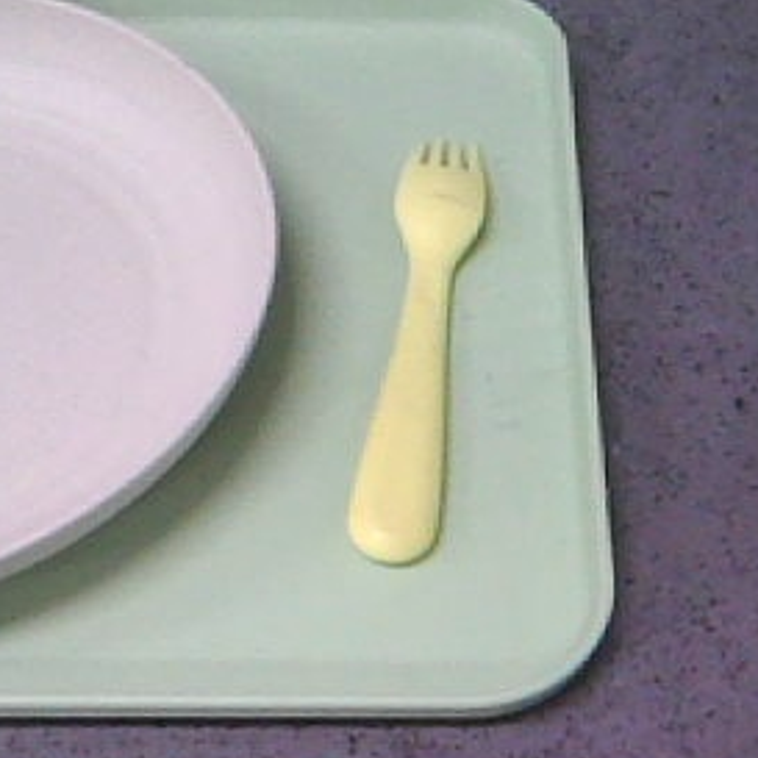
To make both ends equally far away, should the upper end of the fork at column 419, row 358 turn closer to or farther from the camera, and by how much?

Turn it closer to the camera by 45 degrees.

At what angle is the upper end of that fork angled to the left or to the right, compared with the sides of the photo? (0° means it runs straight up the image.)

Right by 8 degrees.

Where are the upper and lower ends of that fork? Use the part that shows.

column 449, row 142 and column 390, row 563

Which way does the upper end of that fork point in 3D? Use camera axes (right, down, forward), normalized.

x=0.12, y=-0.73, z=0.67

